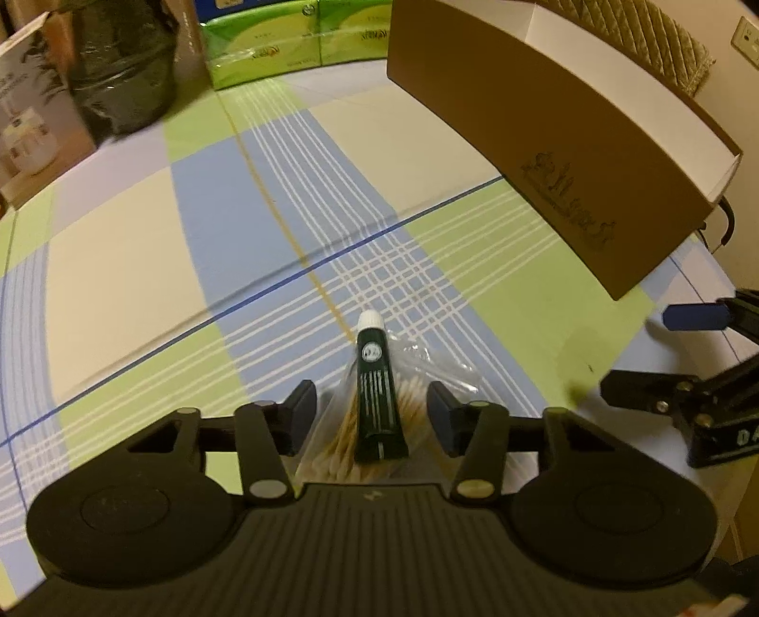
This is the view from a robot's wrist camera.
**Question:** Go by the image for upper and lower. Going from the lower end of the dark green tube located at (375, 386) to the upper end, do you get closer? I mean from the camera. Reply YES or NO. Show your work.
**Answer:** Ends: upper (370, 309); lower (380, 462)
Axis, lower to upper (right, down, forward): [-0.06, -0.76, 0.65]
Result: NO

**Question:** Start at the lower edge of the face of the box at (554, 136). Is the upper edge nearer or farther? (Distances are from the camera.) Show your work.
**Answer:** Normal (right, down, forward): [-0.86, 0.45, -0.26]
Result: nearer

